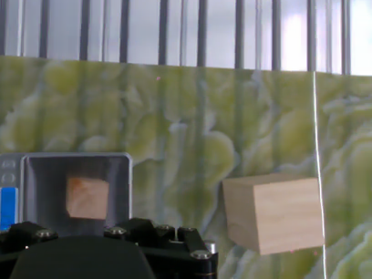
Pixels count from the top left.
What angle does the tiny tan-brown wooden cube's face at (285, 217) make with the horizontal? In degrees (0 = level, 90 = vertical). 2°
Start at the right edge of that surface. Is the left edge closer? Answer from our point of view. yes
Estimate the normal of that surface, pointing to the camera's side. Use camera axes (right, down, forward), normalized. x=0.34, y=-0.01, z=-0.94
